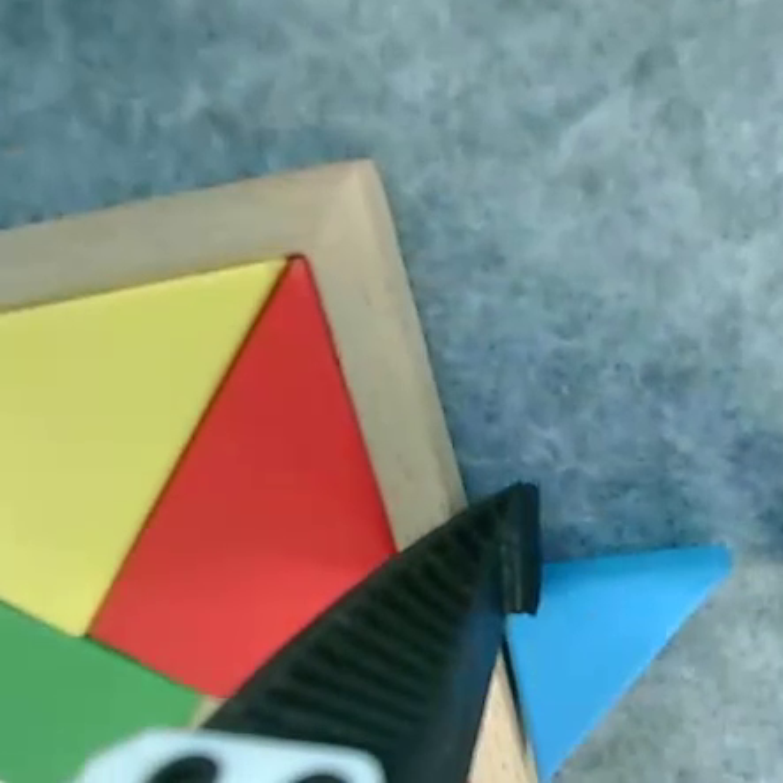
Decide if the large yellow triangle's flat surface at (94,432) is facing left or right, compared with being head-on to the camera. Left
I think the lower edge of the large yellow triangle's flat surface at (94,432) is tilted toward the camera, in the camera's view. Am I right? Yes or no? No
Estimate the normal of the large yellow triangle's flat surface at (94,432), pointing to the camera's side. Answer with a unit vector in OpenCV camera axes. [-0.26, 0.36, -0.90]
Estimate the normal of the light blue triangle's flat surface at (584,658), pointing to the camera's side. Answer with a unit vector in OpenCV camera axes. [-0.27, 0.25, -0.93]
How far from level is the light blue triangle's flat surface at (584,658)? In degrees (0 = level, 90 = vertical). 8°
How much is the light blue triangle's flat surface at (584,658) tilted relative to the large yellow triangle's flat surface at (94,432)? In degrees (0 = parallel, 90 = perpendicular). 7°
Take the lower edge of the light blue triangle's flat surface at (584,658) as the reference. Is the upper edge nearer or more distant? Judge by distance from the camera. Nearer
